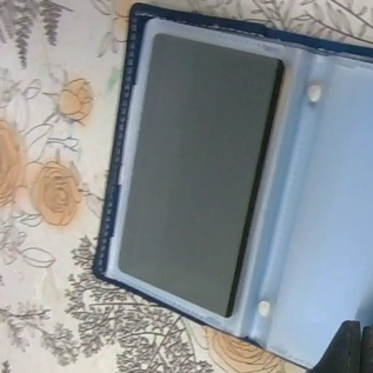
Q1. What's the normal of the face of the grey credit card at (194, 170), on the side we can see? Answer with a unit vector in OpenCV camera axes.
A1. (-0.65, -0.02, -0.76)

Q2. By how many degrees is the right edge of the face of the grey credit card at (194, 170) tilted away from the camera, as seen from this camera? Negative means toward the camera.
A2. -40

